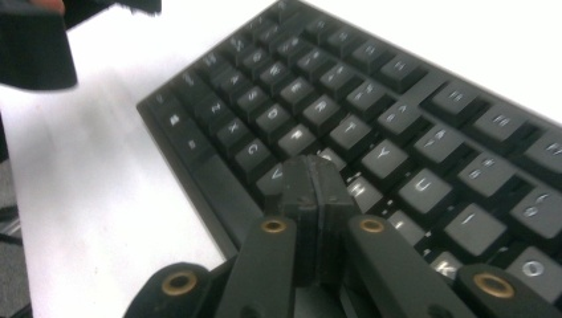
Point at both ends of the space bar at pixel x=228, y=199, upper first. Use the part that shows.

x=202, y=162 and x=254, y=236

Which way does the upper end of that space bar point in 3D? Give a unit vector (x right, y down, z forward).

x=-0.58, y=-0.61, z=0.54

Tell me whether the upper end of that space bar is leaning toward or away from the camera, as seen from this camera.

Away from the camera.

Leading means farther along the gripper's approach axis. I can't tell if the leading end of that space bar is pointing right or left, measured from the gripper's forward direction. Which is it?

Left.

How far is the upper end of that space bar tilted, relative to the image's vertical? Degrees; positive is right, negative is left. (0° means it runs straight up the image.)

-35

